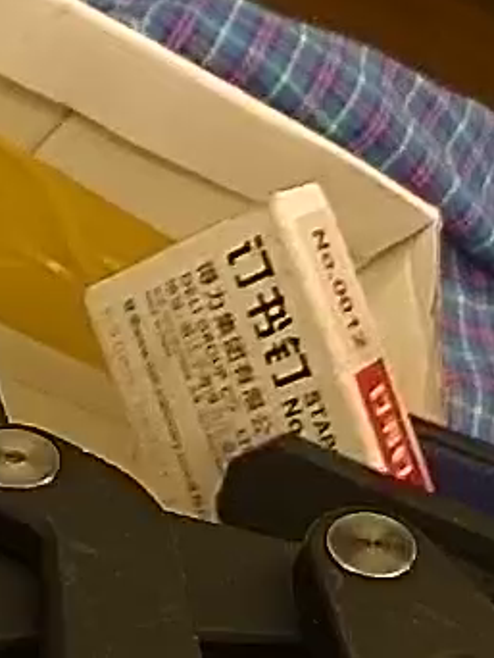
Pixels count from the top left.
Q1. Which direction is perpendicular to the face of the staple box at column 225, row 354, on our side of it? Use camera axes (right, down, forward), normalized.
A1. (-0.45, 0.23, -0.86)

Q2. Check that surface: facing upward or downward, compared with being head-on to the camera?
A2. downward

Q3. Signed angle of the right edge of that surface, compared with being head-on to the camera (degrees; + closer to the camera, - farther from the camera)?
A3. 29

